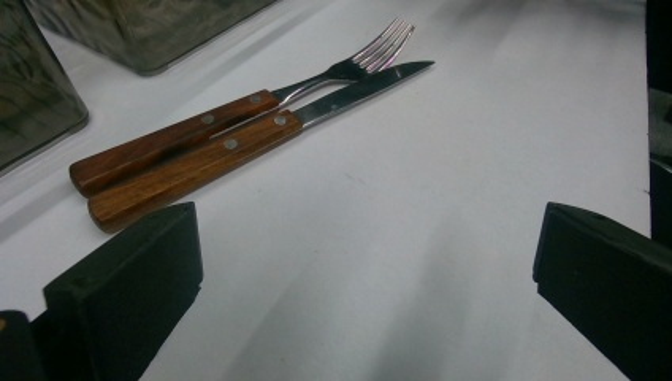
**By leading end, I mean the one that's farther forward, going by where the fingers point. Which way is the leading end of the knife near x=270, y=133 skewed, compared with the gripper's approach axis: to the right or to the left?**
To the right.

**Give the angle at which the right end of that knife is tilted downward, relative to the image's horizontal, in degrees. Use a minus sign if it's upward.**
-25

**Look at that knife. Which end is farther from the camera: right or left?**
The right end.

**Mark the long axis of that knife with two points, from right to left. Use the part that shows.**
x=431, y=58 and x=92, y=217

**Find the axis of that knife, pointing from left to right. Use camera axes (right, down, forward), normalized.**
x=0.74, y=-0.47, z=0.48

